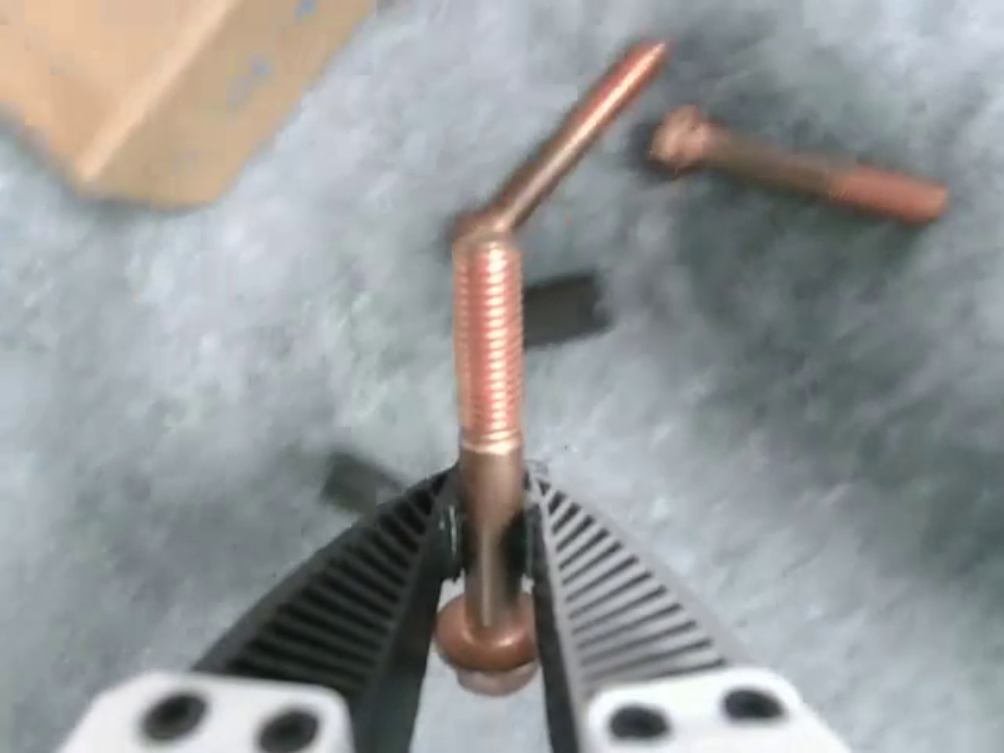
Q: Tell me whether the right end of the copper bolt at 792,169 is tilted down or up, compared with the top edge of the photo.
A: Down.
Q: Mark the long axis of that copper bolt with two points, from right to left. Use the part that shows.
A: 944,209 and 655,133
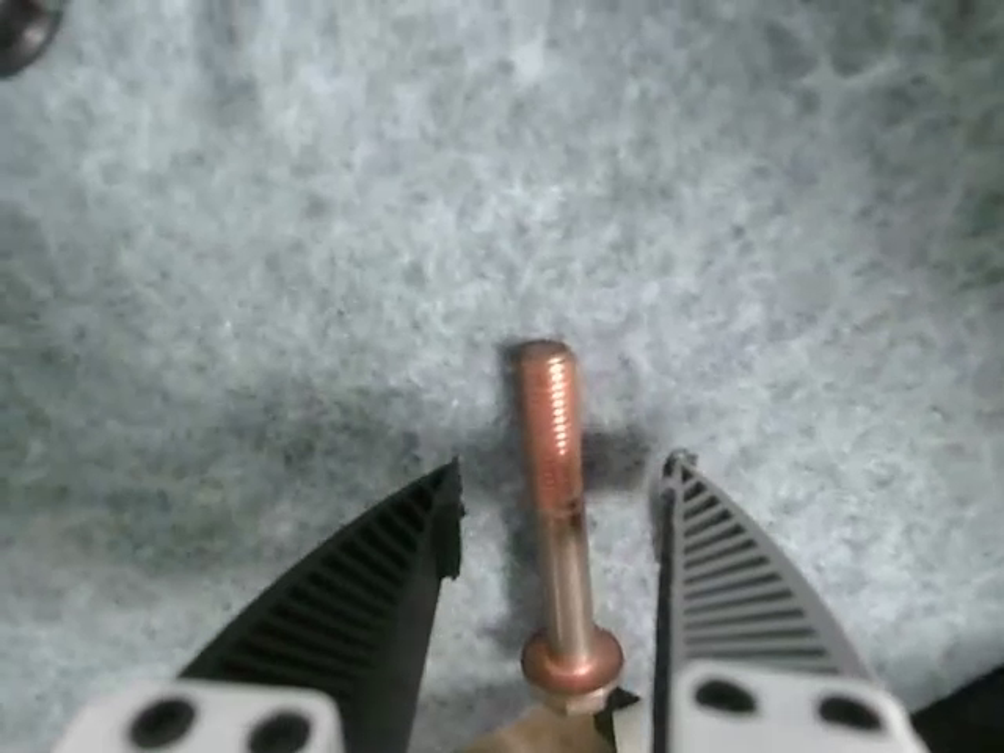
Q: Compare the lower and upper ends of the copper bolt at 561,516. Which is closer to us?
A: Upper.
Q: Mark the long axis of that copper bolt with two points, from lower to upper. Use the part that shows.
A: 580,713 and 543,340
